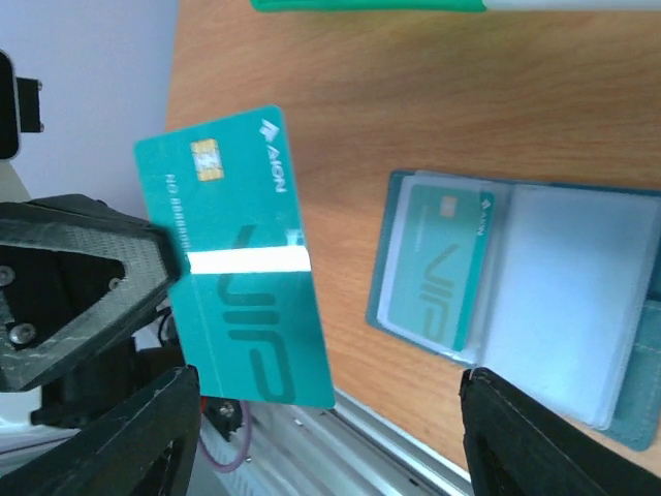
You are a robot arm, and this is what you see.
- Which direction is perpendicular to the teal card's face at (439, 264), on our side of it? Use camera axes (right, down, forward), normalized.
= (-0.78, -0.04, -0.63)
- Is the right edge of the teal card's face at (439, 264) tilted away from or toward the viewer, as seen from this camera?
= Toward.
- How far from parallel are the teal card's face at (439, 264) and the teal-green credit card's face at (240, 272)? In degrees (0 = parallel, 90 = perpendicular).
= 32°.
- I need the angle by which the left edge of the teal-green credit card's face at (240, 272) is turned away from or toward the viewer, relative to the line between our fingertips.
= Away by 22°.
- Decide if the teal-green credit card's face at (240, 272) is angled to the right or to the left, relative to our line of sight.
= Left.
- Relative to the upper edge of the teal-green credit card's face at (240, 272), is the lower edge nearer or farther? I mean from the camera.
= Farther.
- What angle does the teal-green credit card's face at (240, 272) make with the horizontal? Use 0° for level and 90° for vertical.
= 30°.
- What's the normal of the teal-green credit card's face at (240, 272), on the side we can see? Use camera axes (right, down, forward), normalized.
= (-0.38, 0.24, -0.89)
